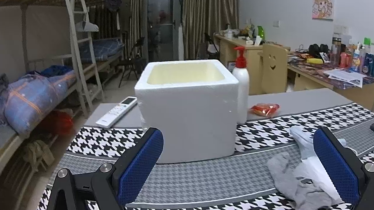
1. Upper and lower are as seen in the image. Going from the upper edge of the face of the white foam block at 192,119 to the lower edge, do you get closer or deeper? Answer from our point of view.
deeper
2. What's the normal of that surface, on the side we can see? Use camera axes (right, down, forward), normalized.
(0.07, 0.44, -0.89)
